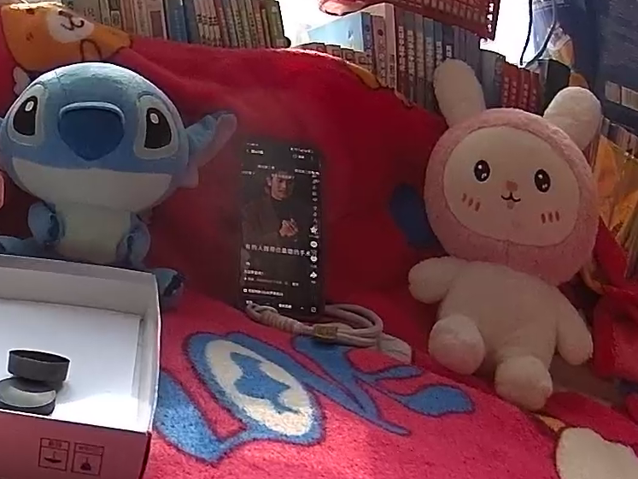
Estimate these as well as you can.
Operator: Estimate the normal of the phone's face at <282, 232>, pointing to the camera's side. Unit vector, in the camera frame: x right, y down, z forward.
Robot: [0.23, -0.30, -0.93]
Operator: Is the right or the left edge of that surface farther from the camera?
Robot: right
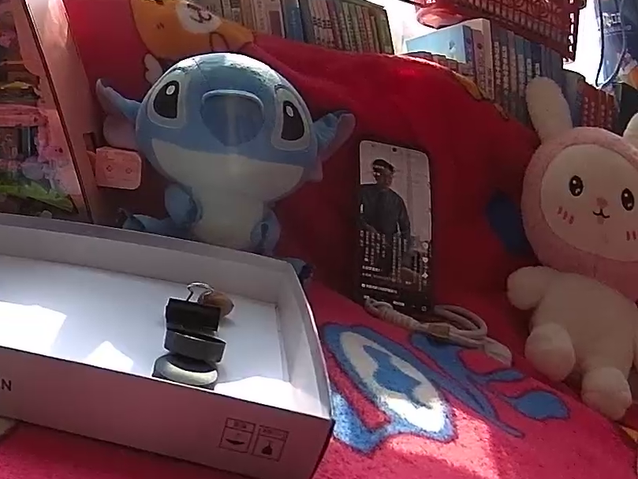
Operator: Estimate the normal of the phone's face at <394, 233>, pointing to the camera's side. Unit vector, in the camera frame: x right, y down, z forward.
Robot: [0.14, -0.29, -0.95]
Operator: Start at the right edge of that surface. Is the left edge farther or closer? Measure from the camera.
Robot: closer
